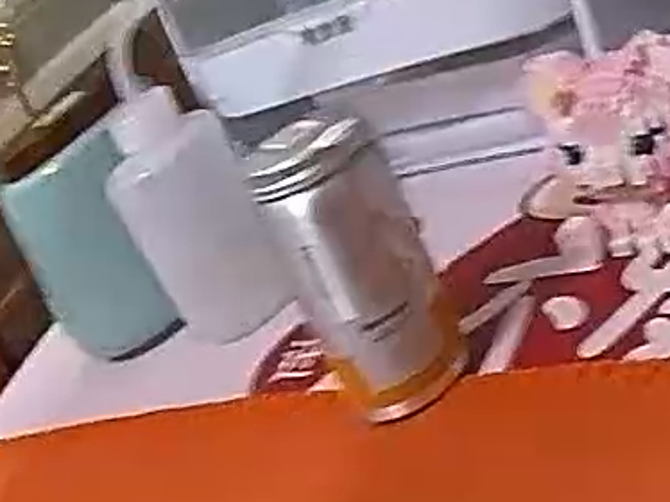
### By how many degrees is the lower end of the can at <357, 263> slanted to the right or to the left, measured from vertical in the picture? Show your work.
Ends: lower <423, 405>; upper <297, 118>
Result: 24 degrees to the right

